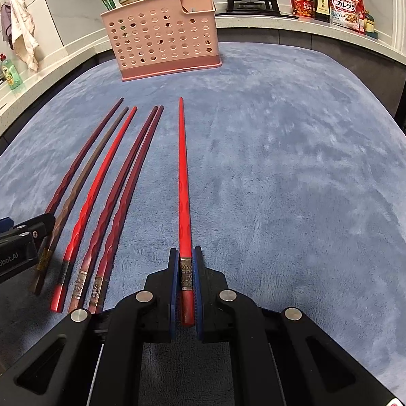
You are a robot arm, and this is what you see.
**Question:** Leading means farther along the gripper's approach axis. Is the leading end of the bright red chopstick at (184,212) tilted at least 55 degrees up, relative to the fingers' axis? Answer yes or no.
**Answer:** no

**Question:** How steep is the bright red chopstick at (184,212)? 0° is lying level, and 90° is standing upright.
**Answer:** 1 degree

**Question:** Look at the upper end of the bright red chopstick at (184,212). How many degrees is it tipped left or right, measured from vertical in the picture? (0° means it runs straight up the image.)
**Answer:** left by 2 degrees

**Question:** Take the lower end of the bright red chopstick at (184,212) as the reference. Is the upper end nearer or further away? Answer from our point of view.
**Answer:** further away

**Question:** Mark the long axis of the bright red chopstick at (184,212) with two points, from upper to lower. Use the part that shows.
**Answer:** (181,97) and (188,326)

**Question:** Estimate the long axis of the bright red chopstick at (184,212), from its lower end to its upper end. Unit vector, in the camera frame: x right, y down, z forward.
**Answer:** [-0.08, -0.81, 0.58]

